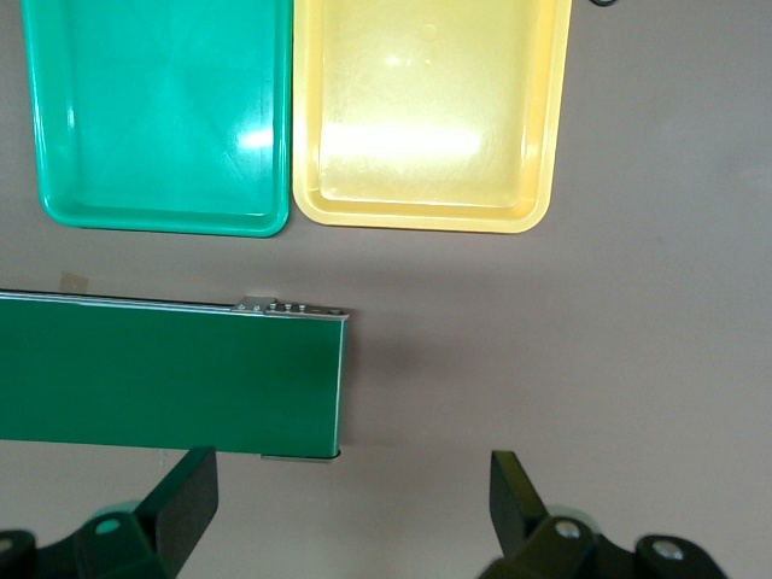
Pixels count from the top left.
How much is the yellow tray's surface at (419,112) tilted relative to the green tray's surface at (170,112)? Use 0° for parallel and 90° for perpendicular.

0 deg.

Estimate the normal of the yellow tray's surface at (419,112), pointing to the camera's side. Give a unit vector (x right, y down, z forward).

[0.02, 0.20, -0.98]

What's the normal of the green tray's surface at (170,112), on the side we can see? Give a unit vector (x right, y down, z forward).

[0.02, 0.20, -0.98]

